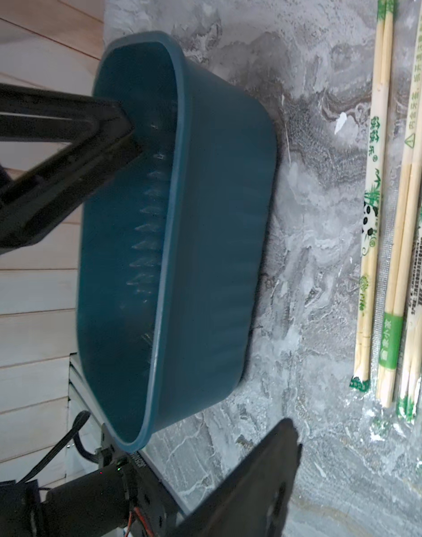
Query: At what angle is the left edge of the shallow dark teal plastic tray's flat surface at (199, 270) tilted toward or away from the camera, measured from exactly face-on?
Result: 35 degrees toward the camera
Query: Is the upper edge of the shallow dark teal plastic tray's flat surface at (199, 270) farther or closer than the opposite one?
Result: closer
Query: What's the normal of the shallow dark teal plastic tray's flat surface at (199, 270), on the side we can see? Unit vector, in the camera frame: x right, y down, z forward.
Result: (0.57, 0.25, -0.78)
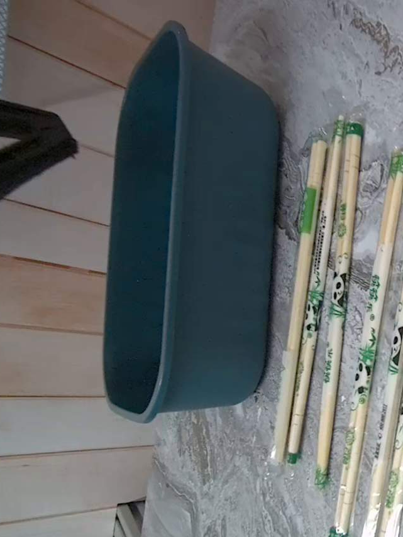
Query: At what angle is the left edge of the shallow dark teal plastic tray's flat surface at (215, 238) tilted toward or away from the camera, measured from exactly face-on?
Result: 32 degrees toward the camera
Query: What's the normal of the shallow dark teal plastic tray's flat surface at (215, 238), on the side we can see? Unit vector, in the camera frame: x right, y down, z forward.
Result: (0.51, -0.02, -0.86)
